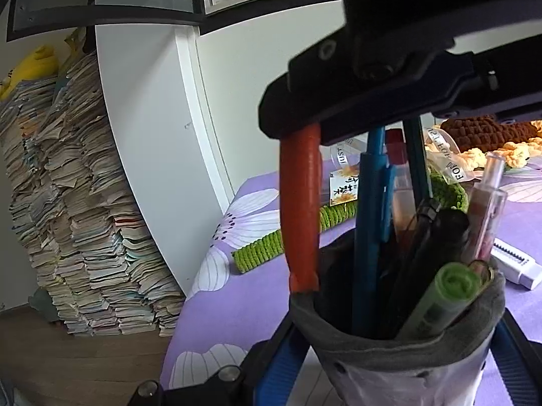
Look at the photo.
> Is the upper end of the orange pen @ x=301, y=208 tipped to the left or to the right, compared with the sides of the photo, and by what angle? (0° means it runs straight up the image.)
2° to the left.
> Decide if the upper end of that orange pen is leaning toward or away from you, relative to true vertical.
Away from me.
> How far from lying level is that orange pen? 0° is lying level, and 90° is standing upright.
72°.
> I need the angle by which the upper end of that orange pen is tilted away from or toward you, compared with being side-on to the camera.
15° toward me.
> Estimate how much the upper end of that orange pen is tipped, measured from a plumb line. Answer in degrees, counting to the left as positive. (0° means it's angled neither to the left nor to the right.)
-14
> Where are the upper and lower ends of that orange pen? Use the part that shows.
x=301, y=123 and x=306, y=293
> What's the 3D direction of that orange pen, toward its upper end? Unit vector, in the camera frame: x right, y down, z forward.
[-0.06, -0.97, -0.22]
